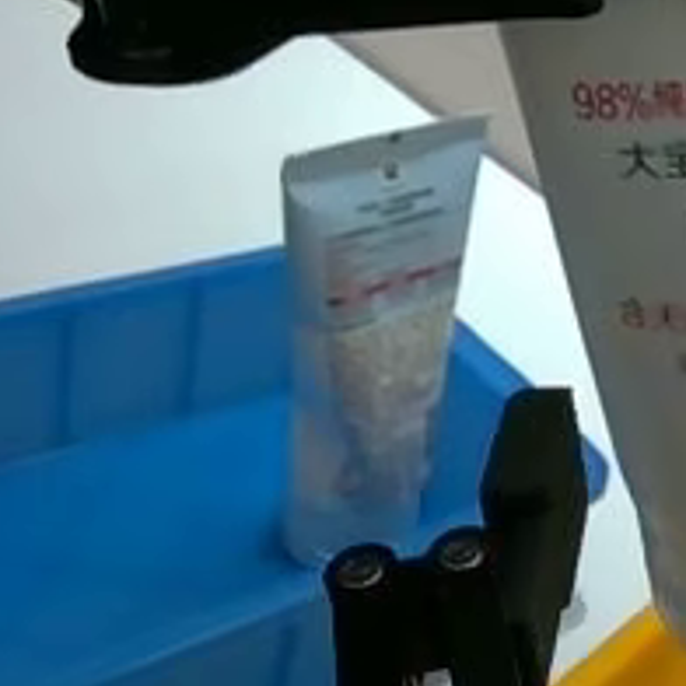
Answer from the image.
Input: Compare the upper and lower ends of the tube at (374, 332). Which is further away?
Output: the lower end
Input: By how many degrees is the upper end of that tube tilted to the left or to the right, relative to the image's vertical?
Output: to the right by 6°
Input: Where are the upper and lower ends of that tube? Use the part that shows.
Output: (397, 104) and (351, 567)
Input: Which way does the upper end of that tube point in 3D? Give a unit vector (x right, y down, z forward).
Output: (0.06, -0.85, -0.52)
